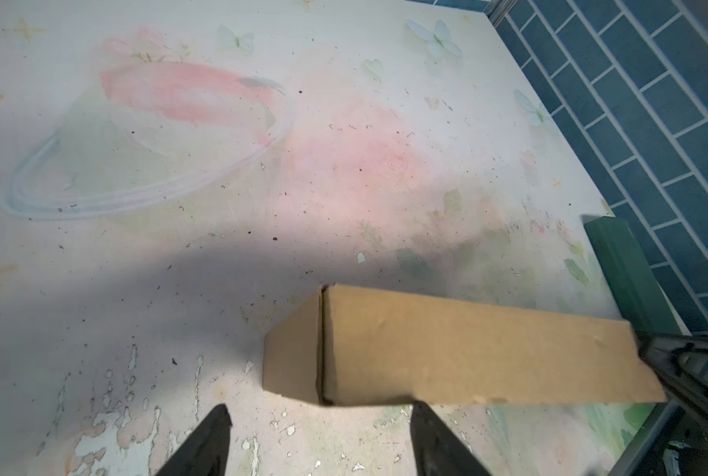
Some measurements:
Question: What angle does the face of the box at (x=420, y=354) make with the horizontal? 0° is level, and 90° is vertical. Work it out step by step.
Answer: Normal (right, down, forward): (0.44, -0.46, -0.77)
Up: (0.43, -0.39, -0.81)
Result: 5 deg

